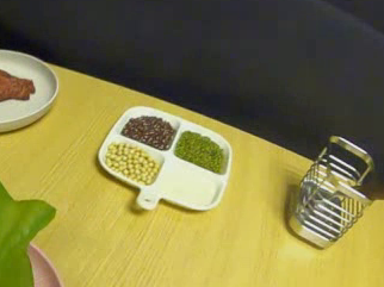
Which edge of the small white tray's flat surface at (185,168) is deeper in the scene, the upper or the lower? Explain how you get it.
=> Normal (right, down, forward): [0.26, -0.71, -0.66]
Result: the upper edge
